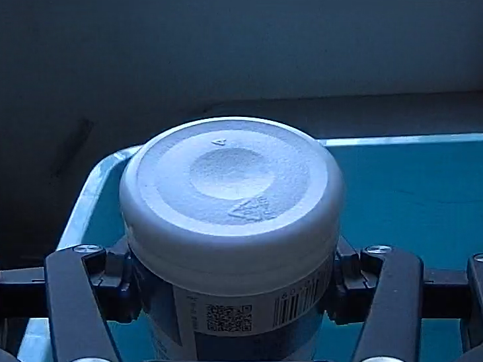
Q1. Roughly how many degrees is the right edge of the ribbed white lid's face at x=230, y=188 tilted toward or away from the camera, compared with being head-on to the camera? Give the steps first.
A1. Normal (right, down, forward): [0.00, -0.74, -0.67]
Result: Toward by 1°.

